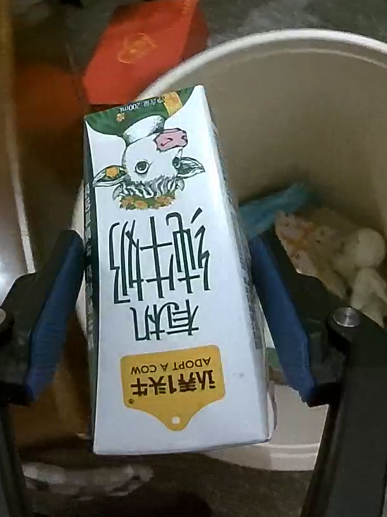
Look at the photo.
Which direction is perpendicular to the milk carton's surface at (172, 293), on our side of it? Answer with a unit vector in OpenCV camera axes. [-0.15, -0.30, -0.94]
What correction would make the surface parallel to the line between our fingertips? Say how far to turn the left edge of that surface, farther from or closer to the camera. Turn it closer to the camera by 13°
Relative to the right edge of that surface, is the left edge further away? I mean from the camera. Yes
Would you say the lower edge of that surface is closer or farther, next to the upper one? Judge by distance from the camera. Closer
